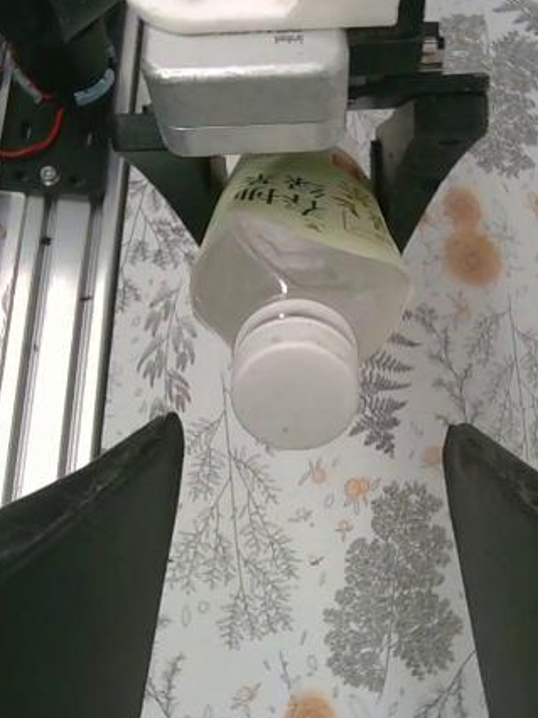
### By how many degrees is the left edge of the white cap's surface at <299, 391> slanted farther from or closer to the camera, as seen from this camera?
0°

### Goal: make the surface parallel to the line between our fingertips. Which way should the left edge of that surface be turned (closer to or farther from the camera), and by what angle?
Turn it farther from the camera by 2°

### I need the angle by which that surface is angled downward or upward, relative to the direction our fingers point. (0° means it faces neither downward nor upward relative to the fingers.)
Up by 24°

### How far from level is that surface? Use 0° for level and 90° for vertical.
42°

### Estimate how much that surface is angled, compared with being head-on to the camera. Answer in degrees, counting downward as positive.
29

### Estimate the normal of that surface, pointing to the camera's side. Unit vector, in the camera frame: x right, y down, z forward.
x=-0.05, y=0.44, z=-0.89

